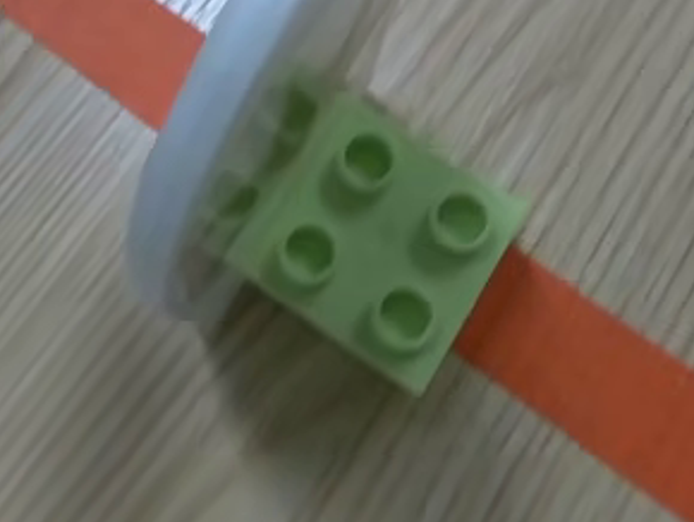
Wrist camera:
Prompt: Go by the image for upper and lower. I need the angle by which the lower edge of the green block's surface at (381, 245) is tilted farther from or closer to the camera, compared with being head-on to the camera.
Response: 1° closer to the camera

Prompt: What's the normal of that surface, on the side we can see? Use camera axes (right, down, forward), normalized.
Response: [-0.03, 0.00, -1.00]

